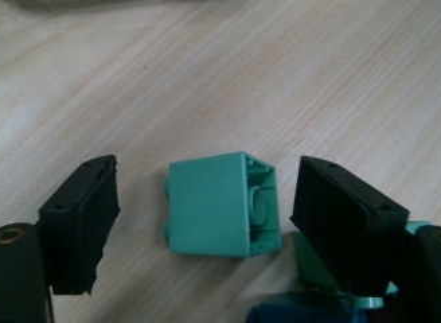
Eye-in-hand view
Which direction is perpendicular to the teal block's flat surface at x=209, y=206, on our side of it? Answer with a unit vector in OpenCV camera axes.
x=-0.38, y=-0.08, z=-0.92
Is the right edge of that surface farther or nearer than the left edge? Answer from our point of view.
Nearer
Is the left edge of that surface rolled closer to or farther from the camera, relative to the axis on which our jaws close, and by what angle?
30 degrees farther
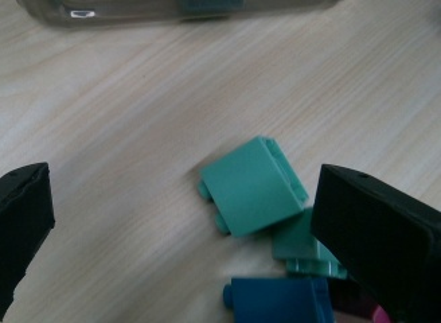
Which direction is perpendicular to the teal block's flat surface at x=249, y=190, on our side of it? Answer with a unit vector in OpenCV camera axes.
x=-0.35, y=0.06, z=-0.93
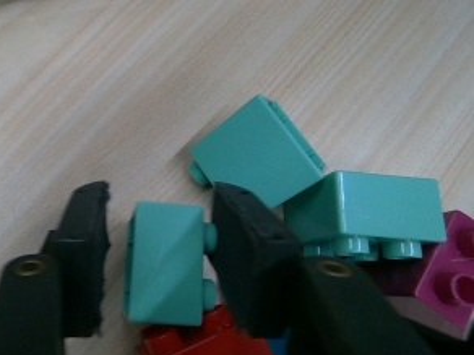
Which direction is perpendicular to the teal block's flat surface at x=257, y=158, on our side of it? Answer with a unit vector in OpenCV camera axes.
x=-0.26, y=0.13, z=-0.96
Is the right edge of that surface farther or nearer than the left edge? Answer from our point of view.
Nearer
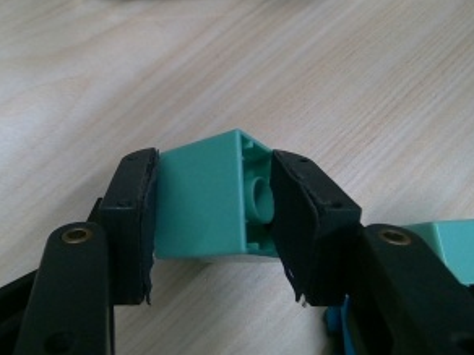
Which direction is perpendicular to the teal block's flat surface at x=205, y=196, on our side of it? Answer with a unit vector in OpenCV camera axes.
x=-0.47, y=-0.26, z=-0.84
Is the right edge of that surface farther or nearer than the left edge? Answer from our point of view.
Nearer
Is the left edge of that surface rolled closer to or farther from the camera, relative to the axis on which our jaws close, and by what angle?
36 degrees farther
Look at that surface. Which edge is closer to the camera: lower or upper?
Lower
